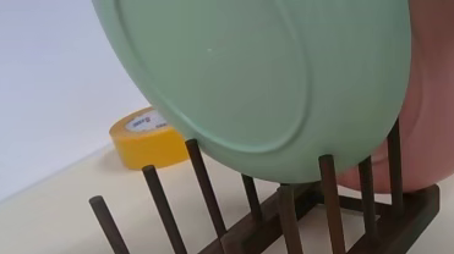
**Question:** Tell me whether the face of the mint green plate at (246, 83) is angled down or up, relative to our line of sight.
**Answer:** Down

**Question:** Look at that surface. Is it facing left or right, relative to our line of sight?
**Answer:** Left

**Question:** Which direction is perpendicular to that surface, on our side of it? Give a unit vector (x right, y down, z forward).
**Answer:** x=-0.67, y=0.44, z=-0.60

